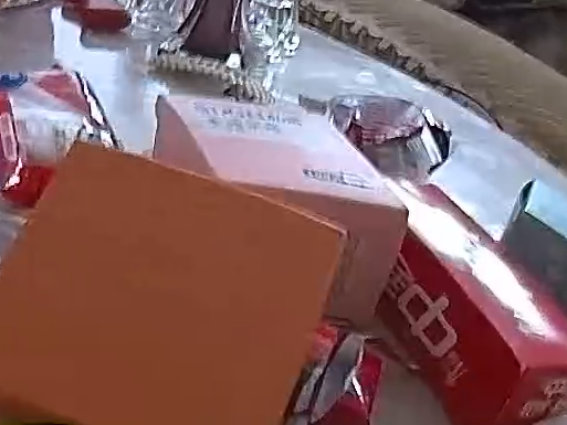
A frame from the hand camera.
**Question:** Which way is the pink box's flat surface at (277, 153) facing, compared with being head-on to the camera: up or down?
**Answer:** Up.

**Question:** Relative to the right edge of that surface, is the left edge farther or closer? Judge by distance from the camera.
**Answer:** Closer.

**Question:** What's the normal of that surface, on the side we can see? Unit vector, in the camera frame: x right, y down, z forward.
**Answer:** x=0.23, y=-0.87, z=-0.44

